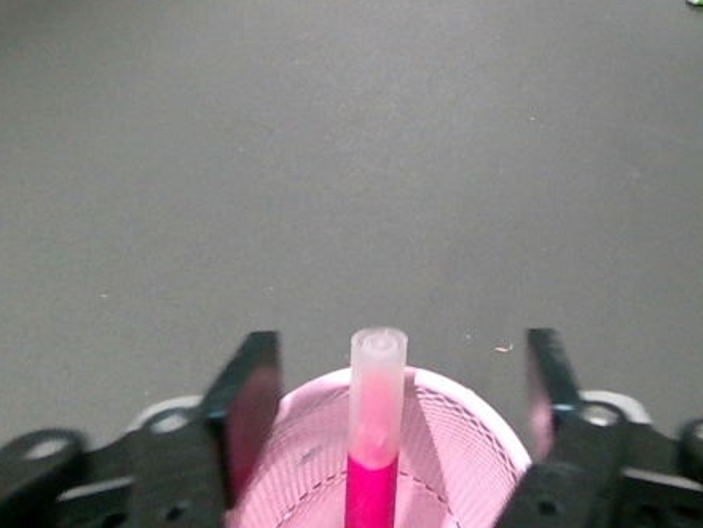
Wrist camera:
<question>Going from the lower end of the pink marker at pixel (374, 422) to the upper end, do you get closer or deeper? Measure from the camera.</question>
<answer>Closer.</answer>
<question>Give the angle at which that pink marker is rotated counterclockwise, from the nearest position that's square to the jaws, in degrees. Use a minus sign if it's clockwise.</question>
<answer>-5</answer>
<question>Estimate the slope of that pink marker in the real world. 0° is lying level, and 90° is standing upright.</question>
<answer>47 degrees.</answer>
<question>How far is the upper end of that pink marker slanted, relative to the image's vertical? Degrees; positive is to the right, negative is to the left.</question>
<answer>3</answer>
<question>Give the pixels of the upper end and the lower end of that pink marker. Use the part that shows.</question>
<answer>(380, 328) and (368, 527)</answer>
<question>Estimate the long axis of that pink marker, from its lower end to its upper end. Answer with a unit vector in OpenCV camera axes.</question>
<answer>(0.04, -0.96, -0.28)</answer>
